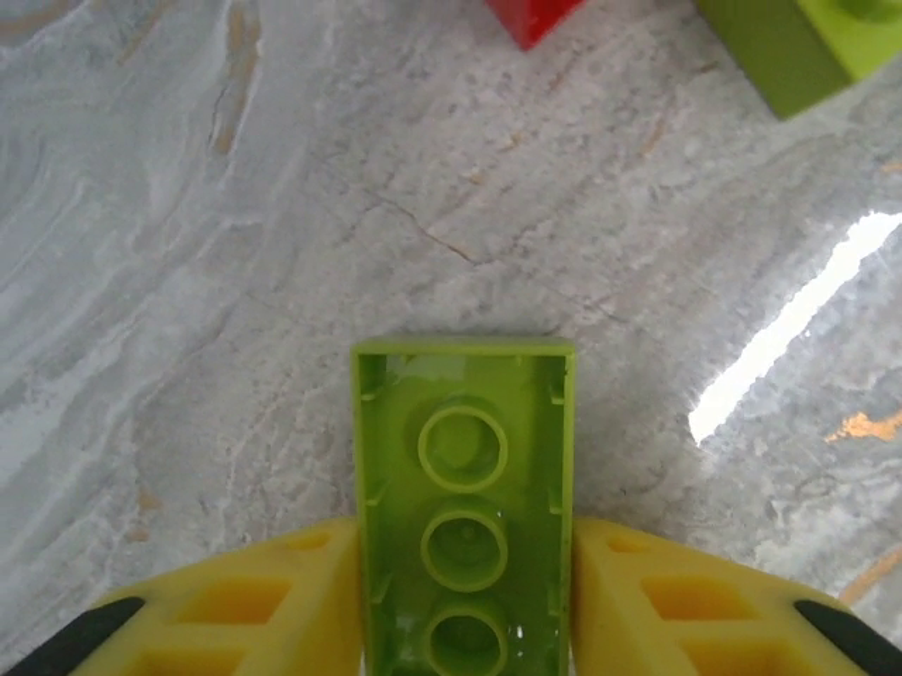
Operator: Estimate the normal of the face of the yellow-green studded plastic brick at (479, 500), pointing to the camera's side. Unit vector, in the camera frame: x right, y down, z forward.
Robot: (-0.15, 0.14, -0.98)
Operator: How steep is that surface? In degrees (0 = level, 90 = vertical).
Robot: 1°
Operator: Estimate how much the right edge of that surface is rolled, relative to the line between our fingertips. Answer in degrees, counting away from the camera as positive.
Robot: -7
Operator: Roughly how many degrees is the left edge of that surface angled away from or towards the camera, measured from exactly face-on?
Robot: away from the camera by 6°
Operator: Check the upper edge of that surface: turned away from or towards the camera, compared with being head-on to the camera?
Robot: towards the camera
